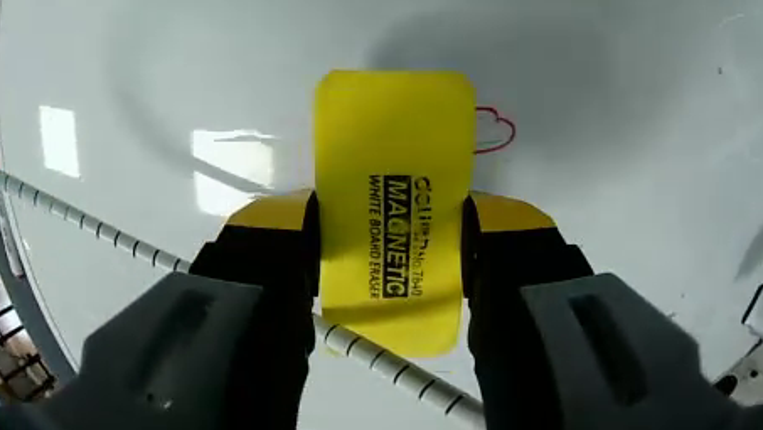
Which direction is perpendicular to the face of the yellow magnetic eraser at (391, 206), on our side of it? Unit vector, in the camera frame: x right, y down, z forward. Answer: (0.01, 0.30, -0.95)
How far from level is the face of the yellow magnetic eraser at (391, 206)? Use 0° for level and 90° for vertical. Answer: 5°
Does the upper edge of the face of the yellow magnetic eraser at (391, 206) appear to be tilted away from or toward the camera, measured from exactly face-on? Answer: Toward the camera
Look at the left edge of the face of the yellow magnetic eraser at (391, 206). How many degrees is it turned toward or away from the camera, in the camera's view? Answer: 2° toward the camera
